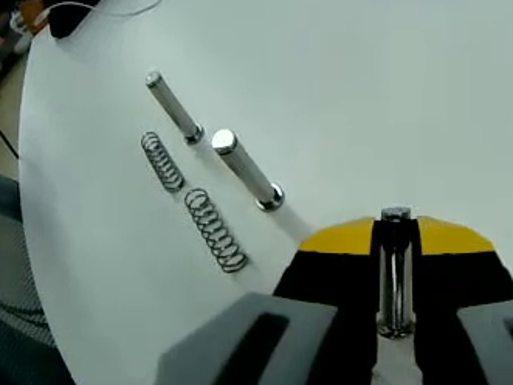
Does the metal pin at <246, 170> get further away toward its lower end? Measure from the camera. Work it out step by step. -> Ends: lower <278, 207>; upper <216, 131>
Axis, upper to lower (right, down, forward): (0.39, 0.43, 0.81)
Result: Yes.
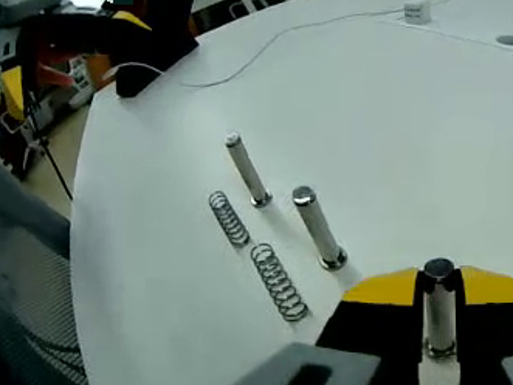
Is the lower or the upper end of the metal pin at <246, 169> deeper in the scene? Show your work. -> Ends: upper <229, 133>; lower <265, 205>
Axis, lower to upper (right, down, forward): (-0.38, -0.68, -0.63)
Result: Lower.
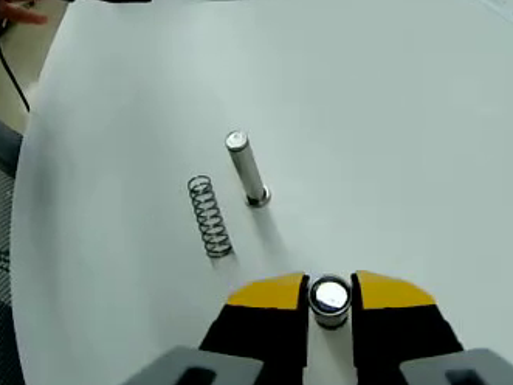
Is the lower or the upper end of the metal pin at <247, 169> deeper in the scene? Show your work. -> Ends: upper <233, 131>; lower <262, 206>
Axis, lower to upper (right, down, forward): (-0.19, -0.49, -0.85)
Result: Lower.
